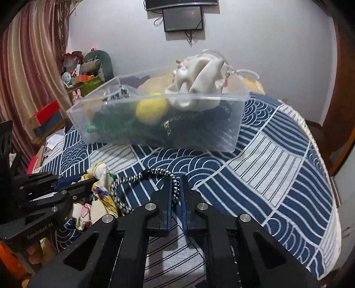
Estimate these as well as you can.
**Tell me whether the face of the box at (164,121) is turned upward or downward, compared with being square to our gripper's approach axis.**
Downward

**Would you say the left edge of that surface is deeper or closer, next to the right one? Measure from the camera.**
Deeper

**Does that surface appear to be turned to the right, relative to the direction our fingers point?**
No

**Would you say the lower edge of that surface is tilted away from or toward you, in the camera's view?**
Away from me

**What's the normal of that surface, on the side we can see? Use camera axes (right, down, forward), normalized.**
[-0.22, 0.72, -0.66]

